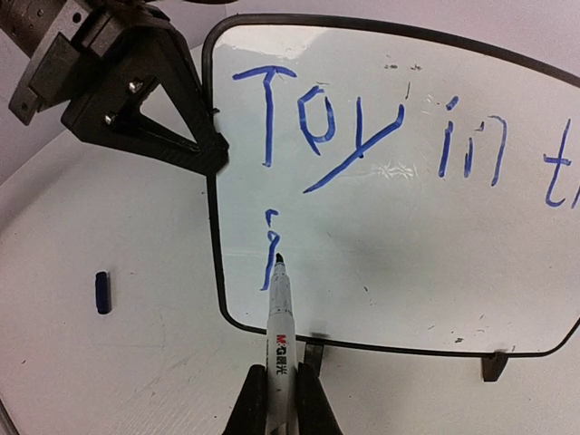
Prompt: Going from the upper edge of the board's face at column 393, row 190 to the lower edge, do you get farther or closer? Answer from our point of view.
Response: farther

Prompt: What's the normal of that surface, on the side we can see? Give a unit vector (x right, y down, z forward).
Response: (-0.17, 0.48, -0.86)

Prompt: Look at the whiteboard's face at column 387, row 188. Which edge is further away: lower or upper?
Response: the lower edge

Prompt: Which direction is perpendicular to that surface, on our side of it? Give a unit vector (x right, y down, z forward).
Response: (-0.17, 0.48, -0.86)

